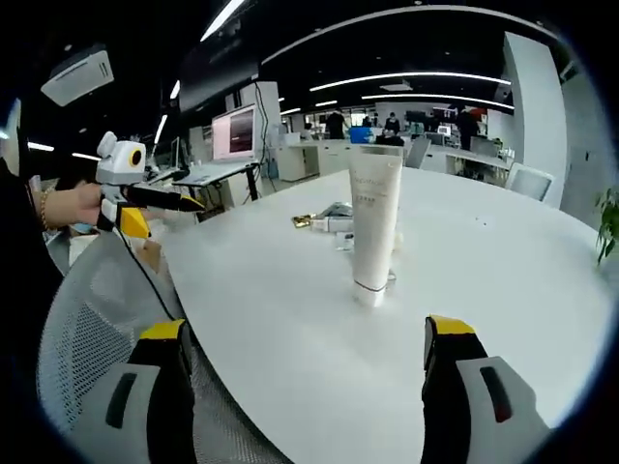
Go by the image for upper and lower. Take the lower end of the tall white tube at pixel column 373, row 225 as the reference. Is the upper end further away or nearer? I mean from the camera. Nearer.
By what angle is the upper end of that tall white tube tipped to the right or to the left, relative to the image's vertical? Right by 2°.
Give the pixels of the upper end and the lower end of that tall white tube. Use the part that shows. column 373, row 144 and column 366, row 306
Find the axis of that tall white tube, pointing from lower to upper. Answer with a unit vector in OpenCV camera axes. x=-0.08, y=-0.91, z=-0.41
